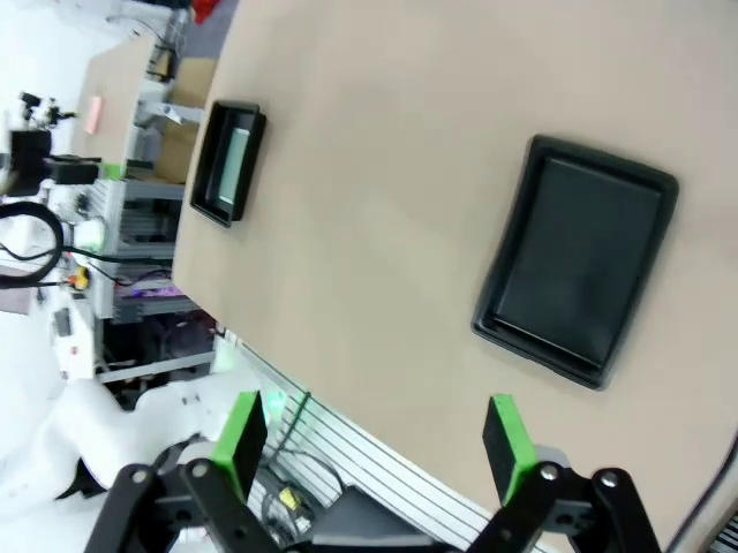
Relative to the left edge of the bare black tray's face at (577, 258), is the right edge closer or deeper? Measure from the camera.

Closer

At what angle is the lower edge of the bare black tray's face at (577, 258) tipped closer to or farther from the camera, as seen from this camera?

0°

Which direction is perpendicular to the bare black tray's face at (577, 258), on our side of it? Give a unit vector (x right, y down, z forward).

(-0.61, 0.04, -0.79)

